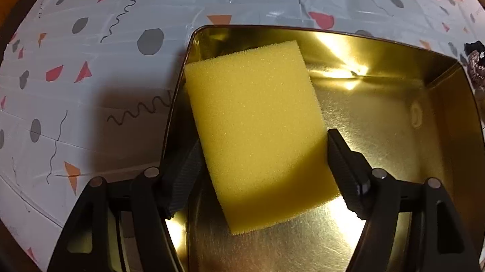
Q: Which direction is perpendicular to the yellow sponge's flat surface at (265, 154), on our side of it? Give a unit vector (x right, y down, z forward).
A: (0.04, 0.05, -1.00)
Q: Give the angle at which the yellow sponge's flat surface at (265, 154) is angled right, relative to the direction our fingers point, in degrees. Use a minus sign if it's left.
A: 9
